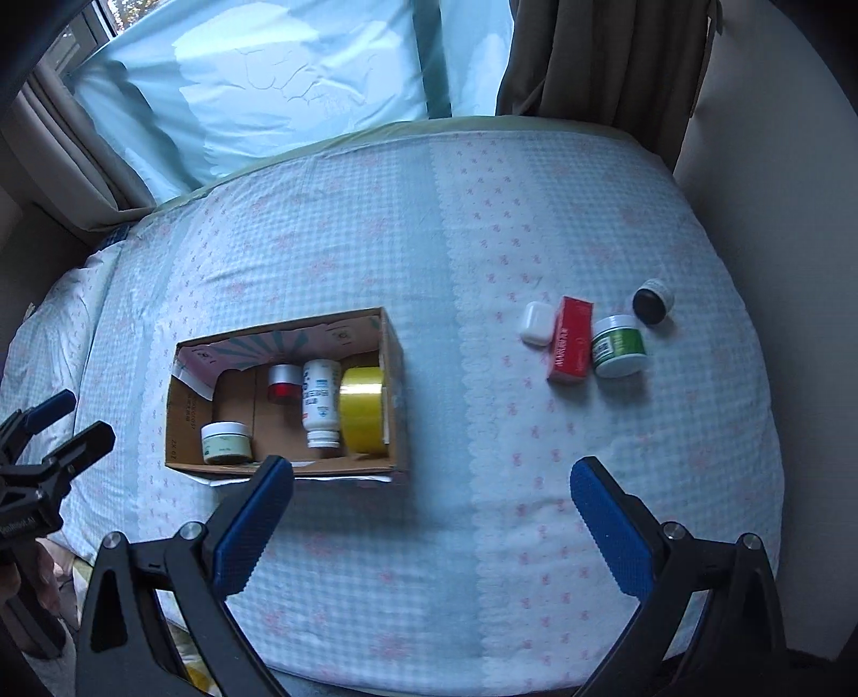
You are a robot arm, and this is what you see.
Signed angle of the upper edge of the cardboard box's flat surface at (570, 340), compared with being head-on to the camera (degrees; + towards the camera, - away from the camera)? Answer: -24
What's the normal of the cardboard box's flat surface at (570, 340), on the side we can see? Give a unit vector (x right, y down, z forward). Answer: x=-0.13, y=-0.37, z=-0.92
